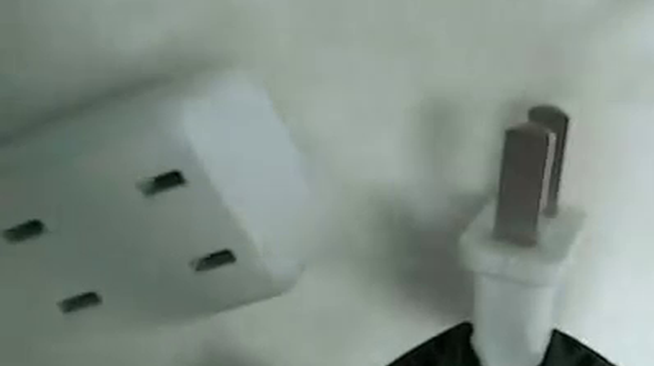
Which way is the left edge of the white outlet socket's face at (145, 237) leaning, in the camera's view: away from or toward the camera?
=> away
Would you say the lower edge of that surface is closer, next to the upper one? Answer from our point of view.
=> no
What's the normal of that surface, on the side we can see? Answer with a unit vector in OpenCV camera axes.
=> (-0.27, 0.41, -0.87)
